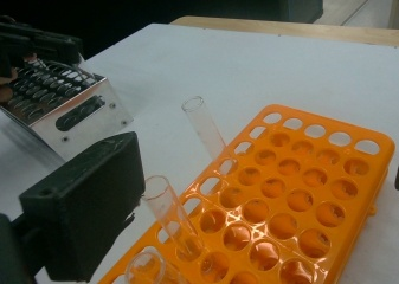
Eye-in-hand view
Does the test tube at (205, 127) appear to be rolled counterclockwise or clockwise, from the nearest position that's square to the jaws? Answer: CCW.
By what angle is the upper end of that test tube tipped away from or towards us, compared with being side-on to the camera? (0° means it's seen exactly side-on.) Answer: 39 degrees towards.
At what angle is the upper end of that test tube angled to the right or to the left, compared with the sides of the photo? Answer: 29 degrees left.
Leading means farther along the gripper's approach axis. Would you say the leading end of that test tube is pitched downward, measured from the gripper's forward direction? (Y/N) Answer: Y
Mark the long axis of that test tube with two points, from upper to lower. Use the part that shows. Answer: (189, 98) and (221, 155)
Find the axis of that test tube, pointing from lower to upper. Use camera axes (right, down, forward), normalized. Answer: (-0.40, -0.65, -0.65)
